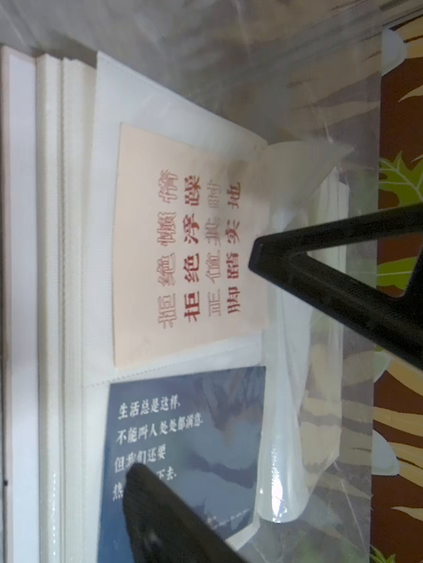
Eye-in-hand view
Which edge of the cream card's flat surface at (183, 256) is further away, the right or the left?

right

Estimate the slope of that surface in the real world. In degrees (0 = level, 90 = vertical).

4°

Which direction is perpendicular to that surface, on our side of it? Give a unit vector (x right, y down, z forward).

x=0.88, y=-0.02, z=-0.48

